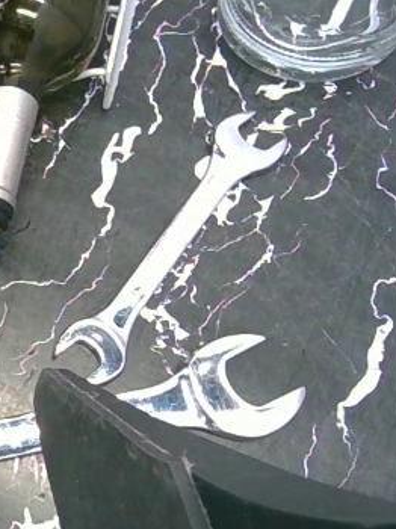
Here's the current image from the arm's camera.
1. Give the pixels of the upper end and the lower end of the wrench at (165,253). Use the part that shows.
(263,118) and (77,373)
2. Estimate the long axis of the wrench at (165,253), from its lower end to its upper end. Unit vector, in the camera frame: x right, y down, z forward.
x=0.48, y=-0.75, z=0.44
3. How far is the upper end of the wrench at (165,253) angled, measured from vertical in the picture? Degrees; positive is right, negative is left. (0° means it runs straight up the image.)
36
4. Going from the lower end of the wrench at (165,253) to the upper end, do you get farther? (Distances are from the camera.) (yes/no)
Yes.
